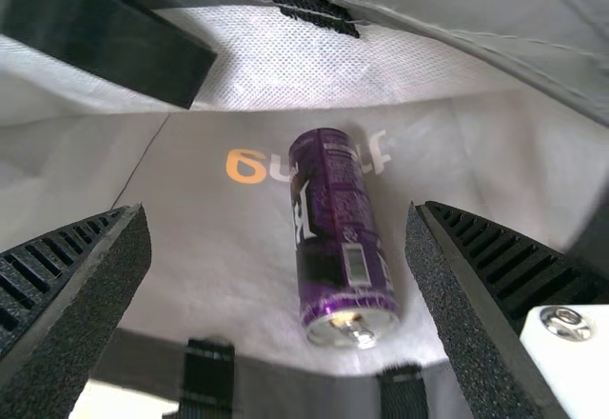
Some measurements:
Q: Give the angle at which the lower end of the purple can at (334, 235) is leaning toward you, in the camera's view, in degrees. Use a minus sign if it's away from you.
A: 37
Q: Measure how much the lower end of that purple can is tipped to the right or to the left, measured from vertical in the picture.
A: Right by 10°.
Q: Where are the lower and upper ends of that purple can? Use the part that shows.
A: (353, 349) and (316, 129)
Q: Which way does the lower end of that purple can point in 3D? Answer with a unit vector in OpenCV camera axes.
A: [0.09, 0.78, -0.62]
